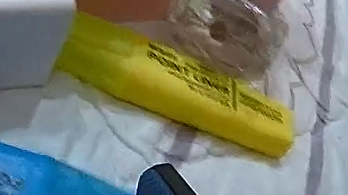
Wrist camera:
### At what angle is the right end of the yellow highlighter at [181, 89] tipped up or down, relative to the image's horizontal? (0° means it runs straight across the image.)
down by 25°

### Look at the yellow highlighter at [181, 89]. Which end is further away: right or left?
right

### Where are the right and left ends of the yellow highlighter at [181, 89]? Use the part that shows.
[292, 142] and [66, 37]

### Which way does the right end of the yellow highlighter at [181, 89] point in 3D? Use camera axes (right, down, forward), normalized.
x=0.87, y=0.39, z=0.30

